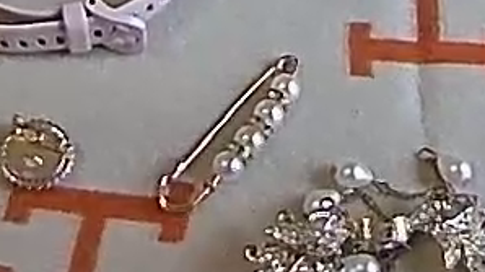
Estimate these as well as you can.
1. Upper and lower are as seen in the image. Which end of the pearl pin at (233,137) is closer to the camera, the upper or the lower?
the lower end
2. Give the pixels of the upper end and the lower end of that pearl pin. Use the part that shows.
(298,60) and (166,213)
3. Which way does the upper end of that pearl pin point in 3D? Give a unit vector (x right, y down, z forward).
x=0.62, y=-0.74, z=0.25
